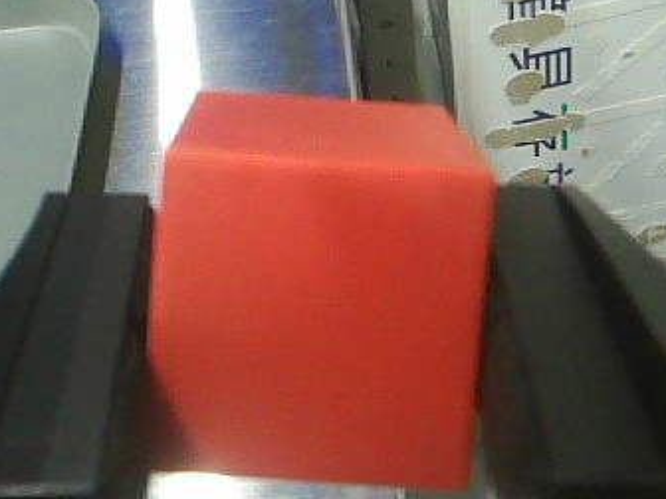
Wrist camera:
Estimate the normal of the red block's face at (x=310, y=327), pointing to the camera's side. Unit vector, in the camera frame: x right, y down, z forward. (0.06, 0.38, -0.92)
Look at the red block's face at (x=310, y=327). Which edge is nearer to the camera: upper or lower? The upper edge
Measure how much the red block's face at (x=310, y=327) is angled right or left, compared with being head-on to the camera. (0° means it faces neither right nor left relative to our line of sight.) Right by 3 degrees
